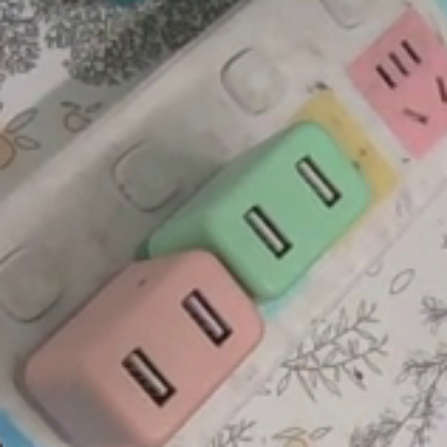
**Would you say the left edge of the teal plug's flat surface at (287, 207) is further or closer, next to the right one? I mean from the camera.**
Closer.

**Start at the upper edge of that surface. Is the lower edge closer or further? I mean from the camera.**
Closer.

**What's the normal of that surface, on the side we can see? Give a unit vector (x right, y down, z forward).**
[0.42, -0.22, -0.88]

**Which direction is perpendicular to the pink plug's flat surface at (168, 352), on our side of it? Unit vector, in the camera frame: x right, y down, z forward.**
[0.45, -0.17, -0.88]

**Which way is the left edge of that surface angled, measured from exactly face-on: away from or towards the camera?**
Towards.

